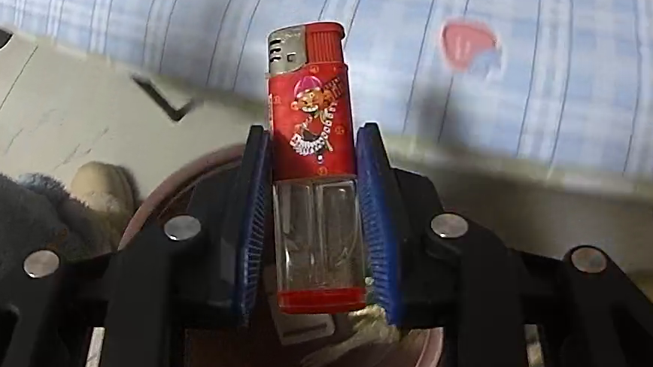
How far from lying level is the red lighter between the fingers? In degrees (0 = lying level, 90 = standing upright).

9 deg.

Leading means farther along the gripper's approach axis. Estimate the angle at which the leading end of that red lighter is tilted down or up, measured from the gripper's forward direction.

Up by 49 deg.

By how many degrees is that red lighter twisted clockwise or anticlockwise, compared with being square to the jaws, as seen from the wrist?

Anticlockwise by 4 deg.

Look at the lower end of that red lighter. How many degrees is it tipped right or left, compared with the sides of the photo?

Right by 3 deg.

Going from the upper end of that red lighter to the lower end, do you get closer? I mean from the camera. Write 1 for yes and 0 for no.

1

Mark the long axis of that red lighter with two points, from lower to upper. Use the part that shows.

(322,313) and (307,23)

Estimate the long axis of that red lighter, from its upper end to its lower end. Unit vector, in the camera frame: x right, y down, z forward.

[0.06, 0.99, -0.12]

